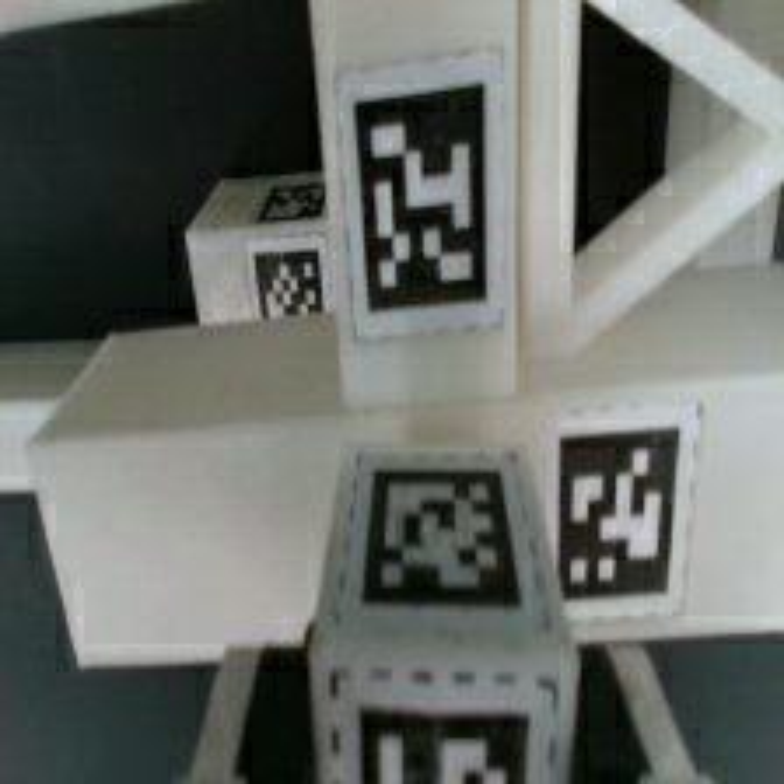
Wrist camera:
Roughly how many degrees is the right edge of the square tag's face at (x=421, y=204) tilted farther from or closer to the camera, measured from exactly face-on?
2 degrees closer
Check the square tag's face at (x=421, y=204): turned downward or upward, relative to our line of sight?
down
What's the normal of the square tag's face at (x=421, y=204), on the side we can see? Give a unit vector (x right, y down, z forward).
x=-0.08, y=0.44, z=-0.90
